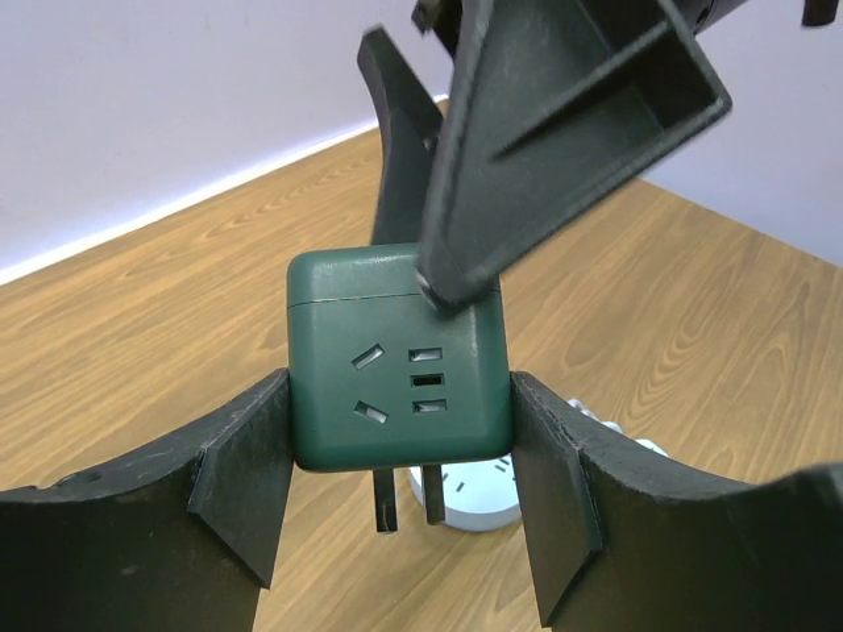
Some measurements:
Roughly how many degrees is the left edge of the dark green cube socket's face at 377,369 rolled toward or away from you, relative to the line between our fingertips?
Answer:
0°
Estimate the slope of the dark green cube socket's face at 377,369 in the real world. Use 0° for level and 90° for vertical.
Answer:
34°
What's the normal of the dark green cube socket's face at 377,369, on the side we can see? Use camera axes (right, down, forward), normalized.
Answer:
[-0.02, -0.18, -0.98]
